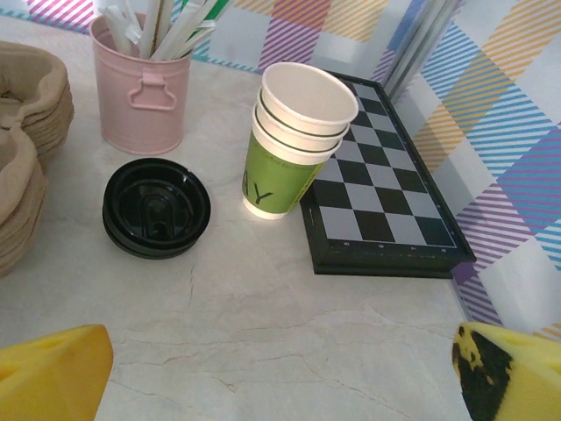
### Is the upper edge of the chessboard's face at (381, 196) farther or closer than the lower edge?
farther

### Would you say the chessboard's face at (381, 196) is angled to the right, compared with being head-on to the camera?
yep

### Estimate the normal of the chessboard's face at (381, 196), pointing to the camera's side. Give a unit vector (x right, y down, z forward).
(0.29, -0.62, -0.73)

